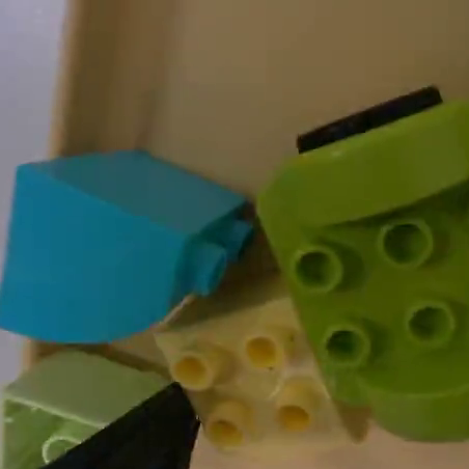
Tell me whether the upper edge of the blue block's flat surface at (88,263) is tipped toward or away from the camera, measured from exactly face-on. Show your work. Normal (right, down, forward): [-0.30, 0.26, -0.92]
Result: Toward
